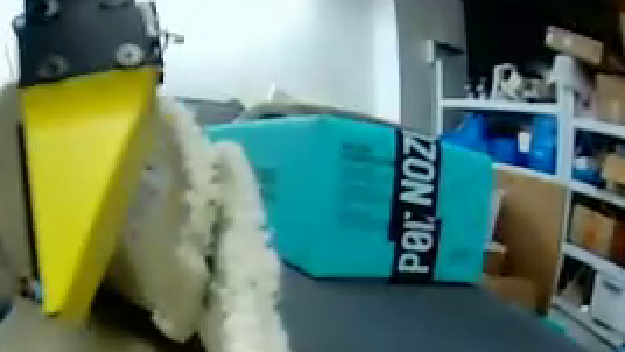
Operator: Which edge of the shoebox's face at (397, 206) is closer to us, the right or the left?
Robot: left
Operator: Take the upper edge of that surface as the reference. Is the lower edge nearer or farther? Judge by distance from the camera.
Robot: farther
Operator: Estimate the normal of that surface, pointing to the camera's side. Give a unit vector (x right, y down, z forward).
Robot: x=0.47, y=0.08, z=-0.88
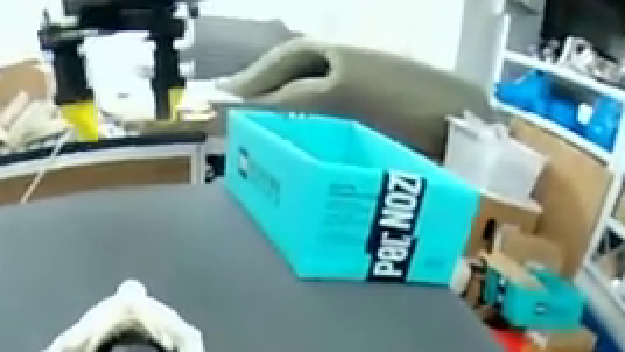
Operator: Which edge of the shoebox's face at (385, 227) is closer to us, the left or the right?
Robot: left
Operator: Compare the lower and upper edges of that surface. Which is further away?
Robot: lower
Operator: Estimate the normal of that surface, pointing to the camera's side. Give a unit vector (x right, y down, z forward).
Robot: x=0.38, y=0.30, z=-0.87
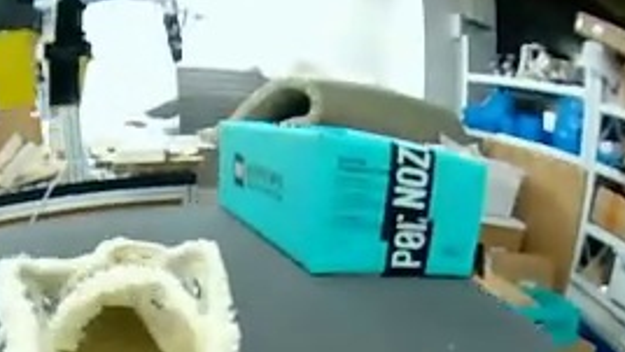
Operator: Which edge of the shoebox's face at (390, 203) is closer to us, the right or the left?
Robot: left
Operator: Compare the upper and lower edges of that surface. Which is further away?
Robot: lower
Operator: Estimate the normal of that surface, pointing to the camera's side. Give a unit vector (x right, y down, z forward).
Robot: x=0.43, y=0.15, z=-0.89
